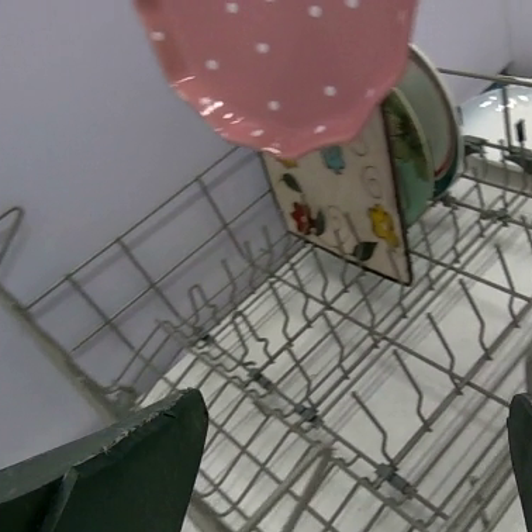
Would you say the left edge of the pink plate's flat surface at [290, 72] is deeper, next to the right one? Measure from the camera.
yep
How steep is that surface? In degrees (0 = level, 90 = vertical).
64°
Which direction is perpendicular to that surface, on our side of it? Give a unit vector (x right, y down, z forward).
(-0.47, 0.33, -0.82)
